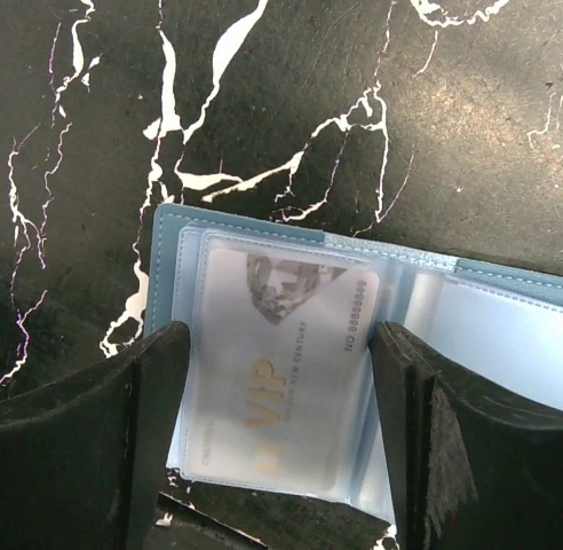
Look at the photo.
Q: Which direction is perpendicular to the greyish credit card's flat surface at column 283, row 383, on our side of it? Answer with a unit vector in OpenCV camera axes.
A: (-0.10, 0.28, -0.95)
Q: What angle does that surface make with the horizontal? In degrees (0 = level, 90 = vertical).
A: 5 deg
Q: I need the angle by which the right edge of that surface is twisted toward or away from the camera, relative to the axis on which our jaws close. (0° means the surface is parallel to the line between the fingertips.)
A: 5 deg toward
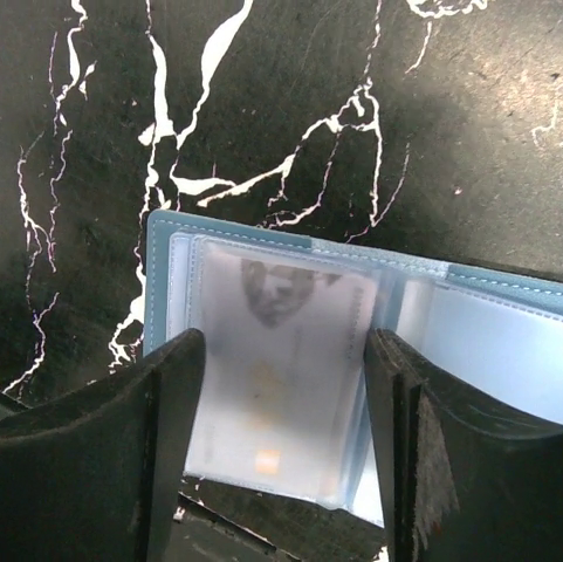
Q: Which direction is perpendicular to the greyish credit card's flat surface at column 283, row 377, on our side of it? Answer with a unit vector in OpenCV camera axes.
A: (-0.24, 0.30, -0.92)
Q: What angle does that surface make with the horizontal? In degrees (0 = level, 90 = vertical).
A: 3 deg
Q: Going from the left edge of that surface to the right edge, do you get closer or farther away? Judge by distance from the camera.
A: Closer
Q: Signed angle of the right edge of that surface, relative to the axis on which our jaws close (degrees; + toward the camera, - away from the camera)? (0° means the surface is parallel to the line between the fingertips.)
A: 12
